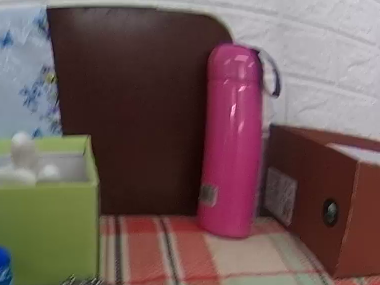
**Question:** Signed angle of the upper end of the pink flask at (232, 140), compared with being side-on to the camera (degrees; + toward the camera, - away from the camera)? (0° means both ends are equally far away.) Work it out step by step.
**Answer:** Ends: upper (230, 43); lower (223, 236)
Axis, lower to upper (right, down, forward): [0.08, -1.00, 0.02]
Result: -3

